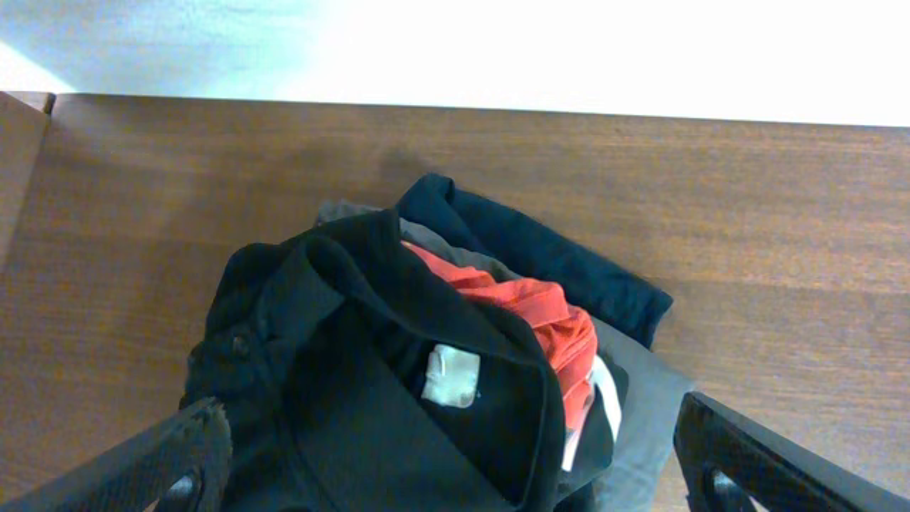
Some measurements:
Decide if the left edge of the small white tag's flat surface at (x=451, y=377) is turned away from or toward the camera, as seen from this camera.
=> toward
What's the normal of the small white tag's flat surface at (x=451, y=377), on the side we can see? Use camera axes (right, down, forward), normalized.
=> x=0.16, y=-0.33, z=-0.93
